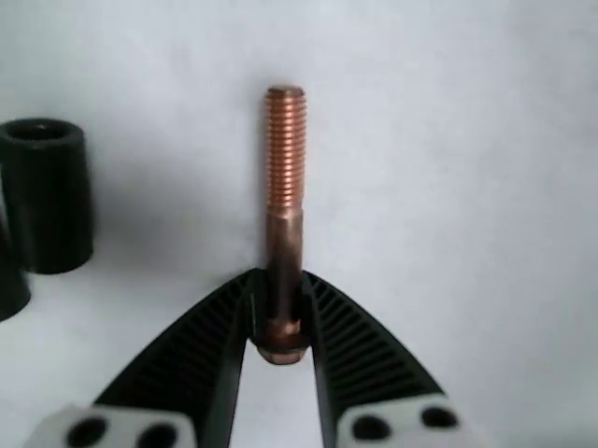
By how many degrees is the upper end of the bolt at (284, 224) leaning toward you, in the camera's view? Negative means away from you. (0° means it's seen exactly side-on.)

29

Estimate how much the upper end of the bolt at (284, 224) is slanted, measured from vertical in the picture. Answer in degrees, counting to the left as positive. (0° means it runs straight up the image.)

0

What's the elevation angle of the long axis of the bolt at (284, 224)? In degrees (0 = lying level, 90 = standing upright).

4°

